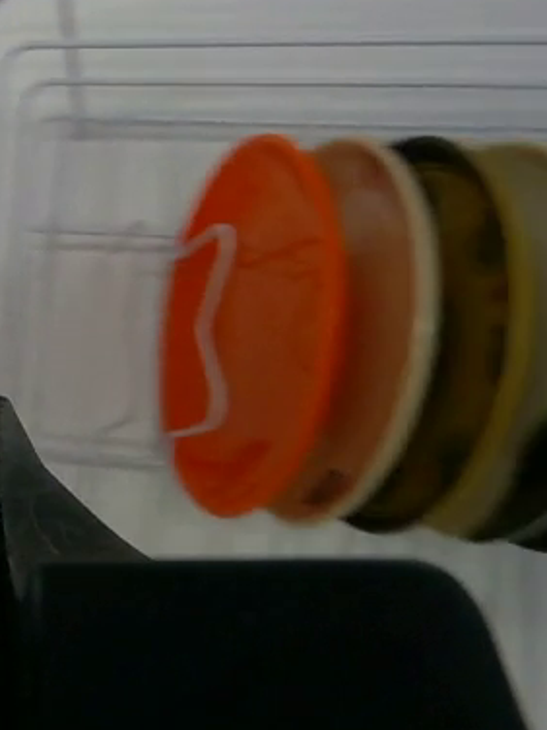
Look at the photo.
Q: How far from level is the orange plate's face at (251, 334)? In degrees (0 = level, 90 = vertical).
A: 68 deg.
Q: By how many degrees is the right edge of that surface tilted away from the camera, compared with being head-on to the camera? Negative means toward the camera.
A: -61
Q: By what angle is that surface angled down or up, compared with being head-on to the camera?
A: Up by 6 deg.
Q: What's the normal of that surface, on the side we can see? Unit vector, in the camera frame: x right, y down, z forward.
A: [-0.86, -0.04, -0.51]
